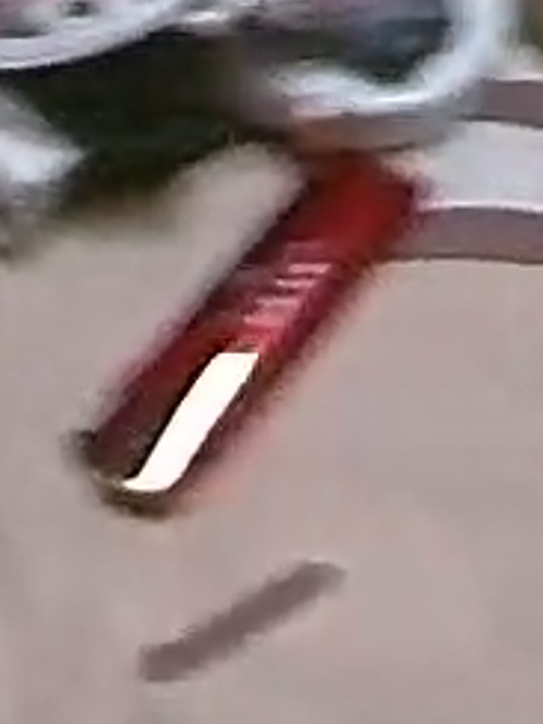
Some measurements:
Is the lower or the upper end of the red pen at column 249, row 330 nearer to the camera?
Lower
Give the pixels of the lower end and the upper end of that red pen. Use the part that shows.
column 101, row 492 and column 392, row 161
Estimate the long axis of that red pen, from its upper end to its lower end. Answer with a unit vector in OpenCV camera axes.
(-0.60, 0.76, -0.27)
